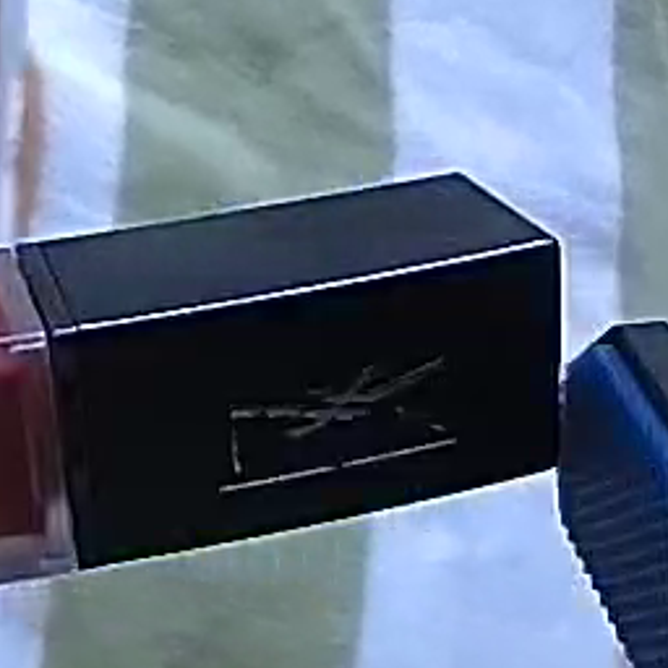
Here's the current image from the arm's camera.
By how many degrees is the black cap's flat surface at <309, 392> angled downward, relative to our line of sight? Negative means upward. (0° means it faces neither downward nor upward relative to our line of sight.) 23
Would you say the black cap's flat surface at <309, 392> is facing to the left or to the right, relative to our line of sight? Right.
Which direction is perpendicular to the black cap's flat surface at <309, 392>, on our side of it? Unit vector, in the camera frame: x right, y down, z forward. x=0.33, y=0.34, z=-0.88
